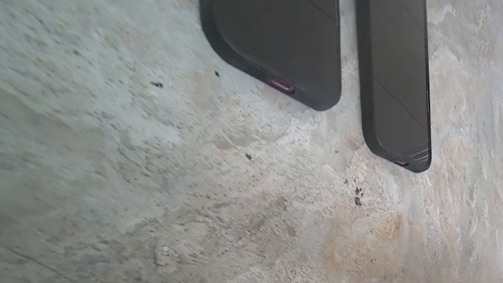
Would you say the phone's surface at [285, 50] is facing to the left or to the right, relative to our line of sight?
To the right.
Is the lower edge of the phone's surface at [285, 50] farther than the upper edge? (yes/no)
No.
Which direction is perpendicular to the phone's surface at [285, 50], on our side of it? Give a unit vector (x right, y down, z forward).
(0.52, -0.34, -0.79)
